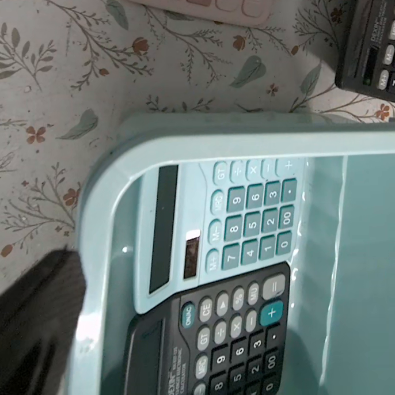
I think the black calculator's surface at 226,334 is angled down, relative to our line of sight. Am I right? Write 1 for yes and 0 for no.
1

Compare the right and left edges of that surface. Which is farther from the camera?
Right

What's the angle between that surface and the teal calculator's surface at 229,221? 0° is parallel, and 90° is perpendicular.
2 deg

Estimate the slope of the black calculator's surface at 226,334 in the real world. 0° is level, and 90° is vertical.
9 deg

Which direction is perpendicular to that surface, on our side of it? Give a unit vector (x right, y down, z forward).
[0.41, 0.39, -0.82]

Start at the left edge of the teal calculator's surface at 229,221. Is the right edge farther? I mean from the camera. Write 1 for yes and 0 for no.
1

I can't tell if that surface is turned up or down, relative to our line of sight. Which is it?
Down

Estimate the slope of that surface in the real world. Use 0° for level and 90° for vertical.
11 deg

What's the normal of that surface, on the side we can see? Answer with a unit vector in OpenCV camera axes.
[0.44, 0.37, -0.82]

